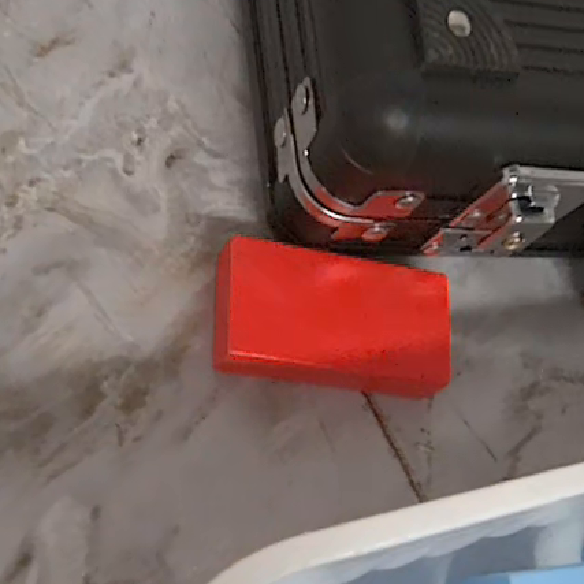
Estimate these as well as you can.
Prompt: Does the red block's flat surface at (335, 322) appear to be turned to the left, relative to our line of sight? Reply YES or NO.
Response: NO

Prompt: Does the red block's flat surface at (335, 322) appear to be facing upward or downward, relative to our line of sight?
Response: up

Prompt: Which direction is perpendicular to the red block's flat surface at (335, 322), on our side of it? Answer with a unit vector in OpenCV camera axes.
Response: [0.34, -0.28, -0.90]

